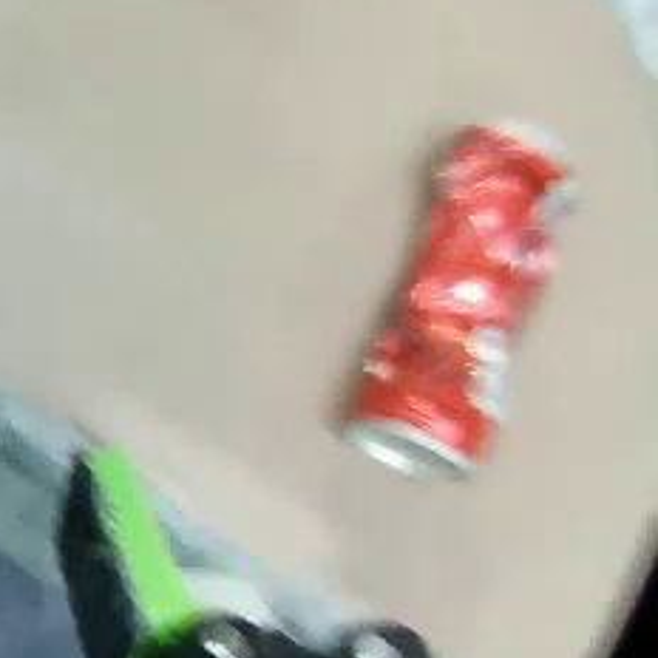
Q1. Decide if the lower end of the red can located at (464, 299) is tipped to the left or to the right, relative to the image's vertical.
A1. Left

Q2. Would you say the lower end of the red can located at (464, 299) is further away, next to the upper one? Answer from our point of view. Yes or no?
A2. No

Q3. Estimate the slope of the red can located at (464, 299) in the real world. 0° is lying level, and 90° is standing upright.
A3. 4°

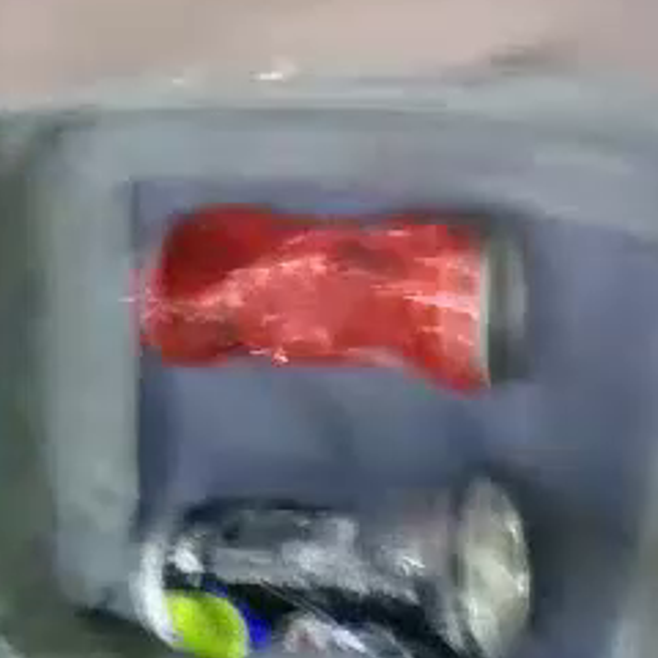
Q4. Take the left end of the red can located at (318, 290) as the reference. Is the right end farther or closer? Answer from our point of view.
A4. Closer

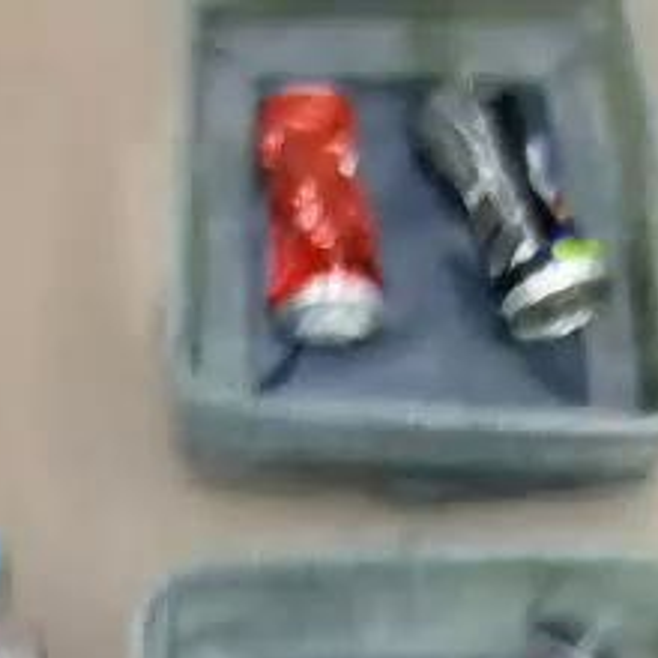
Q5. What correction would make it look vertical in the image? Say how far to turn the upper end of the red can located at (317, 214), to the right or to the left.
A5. Turn it right by 6°

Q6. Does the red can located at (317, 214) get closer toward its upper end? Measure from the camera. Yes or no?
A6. No

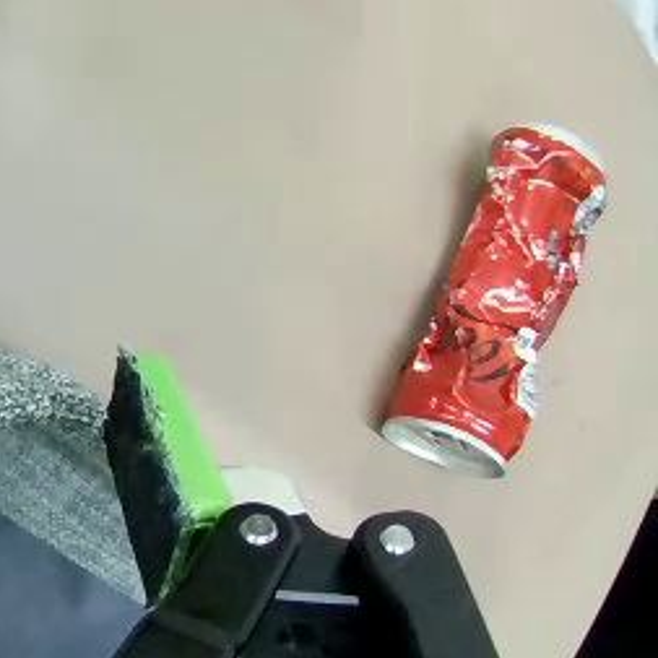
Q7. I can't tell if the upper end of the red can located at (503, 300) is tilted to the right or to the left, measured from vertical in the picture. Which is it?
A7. Right

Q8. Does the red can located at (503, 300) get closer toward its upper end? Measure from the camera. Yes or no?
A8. No

